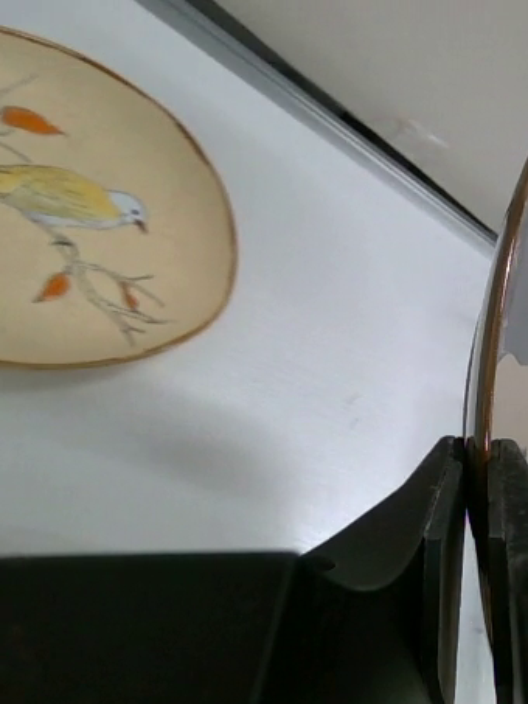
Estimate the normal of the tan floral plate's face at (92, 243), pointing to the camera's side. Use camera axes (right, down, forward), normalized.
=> [0.40, -0.38, -0.83]
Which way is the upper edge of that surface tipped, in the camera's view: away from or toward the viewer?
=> away from the viewer
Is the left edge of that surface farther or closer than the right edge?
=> closer
